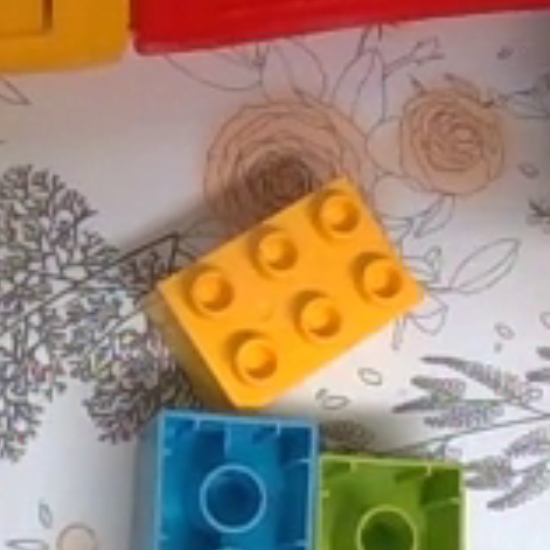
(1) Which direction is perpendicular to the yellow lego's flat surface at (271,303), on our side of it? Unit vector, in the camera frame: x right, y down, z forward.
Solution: (0.25, -0.25, -0.93)
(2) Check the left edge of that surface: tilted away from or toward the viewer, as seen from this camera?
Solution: toward the viewer
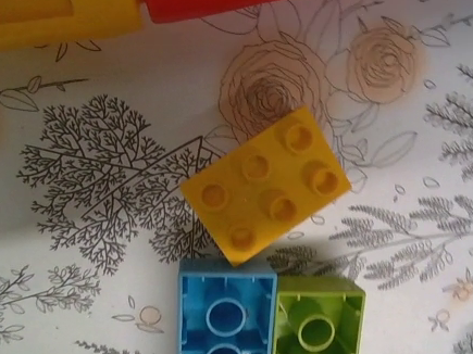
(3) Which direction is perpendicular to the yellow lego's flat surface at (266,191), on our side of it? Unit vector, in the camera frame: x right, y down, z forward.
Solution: (0.08, 0.03, -1.00)
